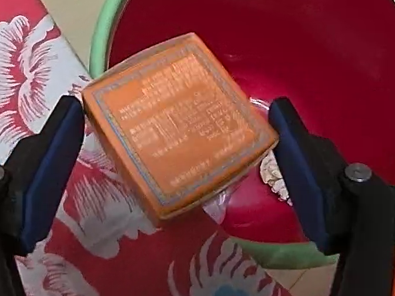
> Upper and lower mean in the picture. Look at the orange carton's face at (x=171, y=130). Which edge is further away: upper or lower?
the upper edge
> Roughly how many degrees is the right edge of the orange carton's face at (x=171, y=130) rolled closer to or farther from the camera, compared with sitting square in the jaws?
2° farther from the camera
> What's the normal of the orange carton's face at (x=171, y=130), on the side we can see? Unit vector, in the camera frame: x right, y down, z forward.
[0.09, -0.30, -0.95]
